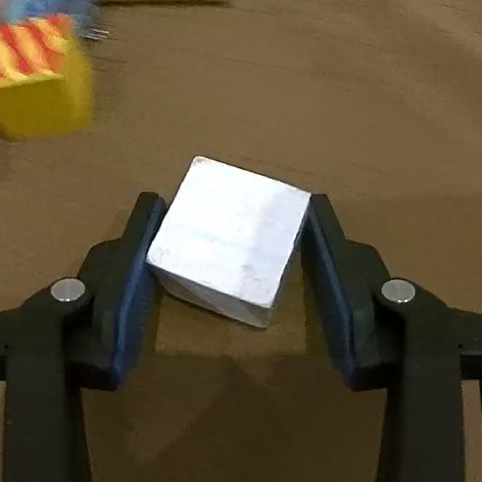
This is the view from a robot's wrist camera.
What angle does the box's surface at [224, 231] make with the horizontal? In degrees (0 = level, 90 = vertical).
5°.
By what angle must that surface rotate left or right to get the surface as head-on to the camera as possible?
Turn it 1° left.
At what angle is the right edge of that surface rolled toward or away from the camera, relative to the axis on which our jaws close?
2° away.
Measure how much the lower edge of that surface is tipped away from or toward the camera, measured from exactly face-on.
18° toward.
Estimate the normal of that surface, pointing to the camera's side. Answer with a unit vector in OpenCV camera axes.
[0.04, -0.29, -0.96]
